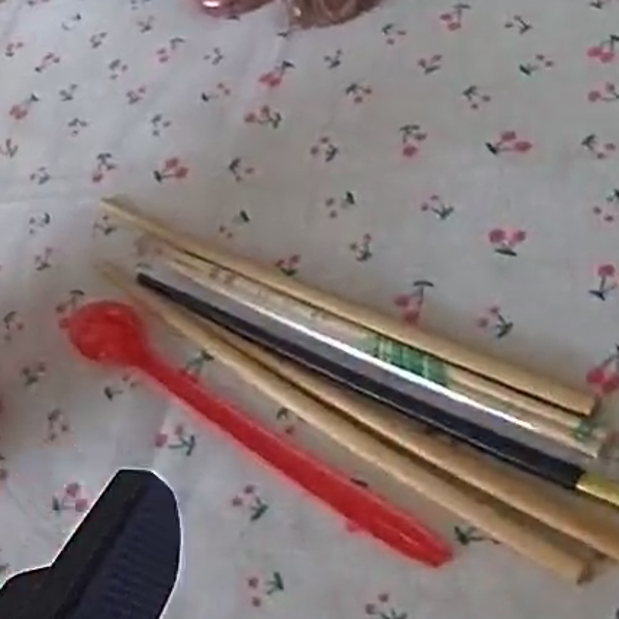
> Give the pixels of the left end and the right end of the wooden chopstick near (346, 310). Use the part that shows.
(101, 206) and (595, 408)
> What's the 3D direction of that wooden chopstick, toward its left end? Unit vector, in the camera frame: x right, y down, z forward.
(-0.77, -0.32, 0.55)
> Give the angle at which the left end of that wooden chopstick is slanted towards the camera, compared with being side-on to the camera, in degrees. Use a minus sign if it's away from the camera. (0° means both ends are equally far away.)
-35
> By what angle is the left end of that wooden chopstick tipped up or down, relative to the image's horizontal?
Up by 22°
